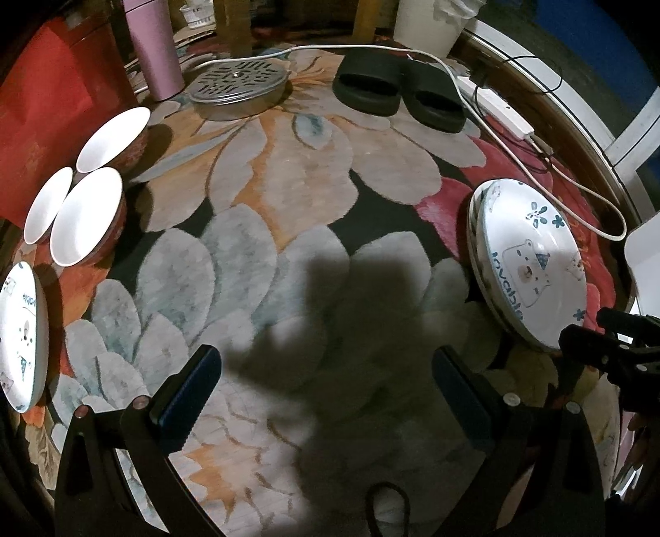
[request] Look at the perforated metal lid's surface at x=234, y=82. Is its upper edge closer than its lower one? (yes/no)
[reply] No
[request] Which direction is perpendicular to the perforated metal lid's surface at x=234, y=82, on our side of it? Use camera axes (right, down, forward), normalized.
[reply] x=0.10, y=-0.37, z=-0.92
